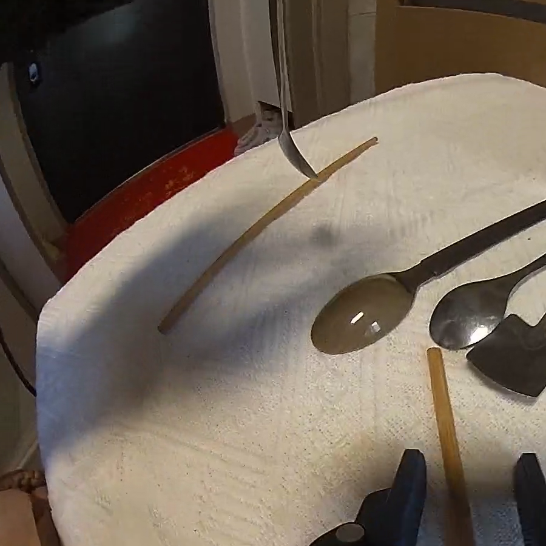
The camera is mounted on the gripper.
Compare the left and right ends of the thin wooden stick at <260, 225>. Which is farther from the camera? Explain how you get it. Ends: left <159, 331>; right <377, 138>
Axis, right to left (right, down, forward): (-0.66, 0.65, -0.39)
Result: The right end
